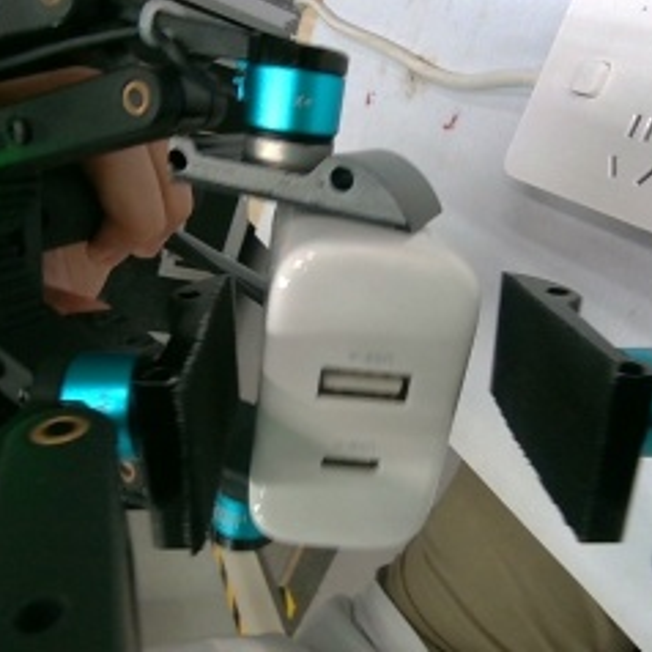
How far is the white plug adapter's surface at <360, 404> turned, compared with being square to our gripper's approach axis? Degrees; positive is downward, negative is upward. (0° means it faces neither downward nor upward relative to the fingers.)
1
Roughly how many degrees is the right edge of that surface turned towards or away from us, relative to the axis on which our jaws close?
towards us by 3 degrees
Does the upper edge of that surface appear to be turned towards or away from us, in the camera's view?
towards us
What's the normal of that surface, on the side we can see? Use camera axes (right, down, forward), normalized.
x=-0.01, y=0.32, z=-0.95
